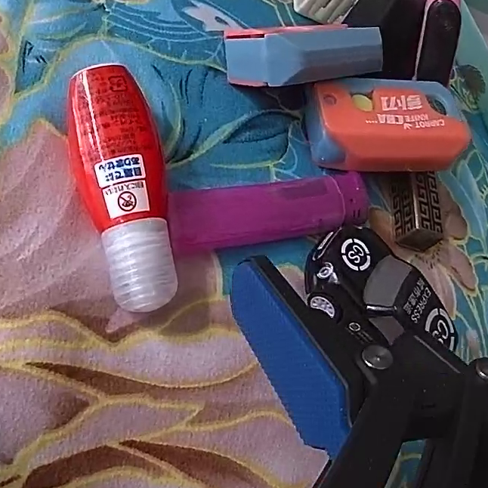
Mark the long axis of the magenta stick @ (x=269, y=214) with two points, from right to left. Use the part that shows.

(x=367, y=198) and (x=168, y=226)

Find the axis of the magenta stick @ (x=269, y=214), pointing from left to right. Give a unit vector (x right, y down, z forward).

[0.90, -0.11, 0.43]

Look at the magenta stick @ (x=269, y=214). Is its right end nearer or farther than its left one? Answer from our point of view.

farther

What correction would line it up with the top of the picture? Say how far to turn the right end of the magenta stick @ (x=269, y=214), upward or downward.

turn it downward by 8 deg

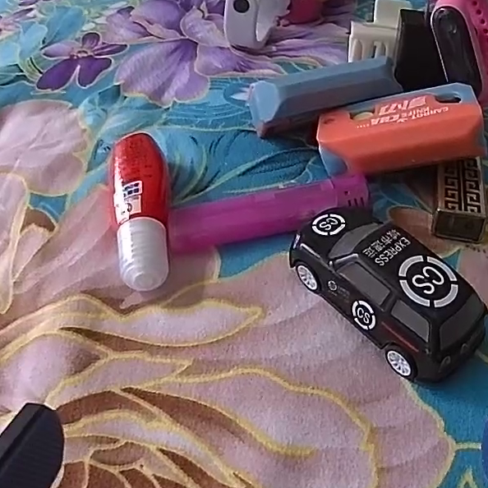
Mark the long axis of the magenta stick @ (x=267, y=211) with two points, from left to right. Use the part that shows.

(x=167, y=238) and (x=367, y=185)

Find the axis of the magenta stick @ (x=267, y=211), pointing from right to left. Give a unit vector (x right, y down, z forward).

[-0.96, 0.26, 0.07]

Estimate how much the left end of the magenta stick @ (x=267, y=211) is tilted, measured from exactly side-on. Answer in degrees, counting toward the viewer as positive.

-1

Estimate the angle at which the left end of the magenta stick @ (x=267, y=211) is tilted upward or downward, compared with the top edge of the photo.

downward by 15 deg

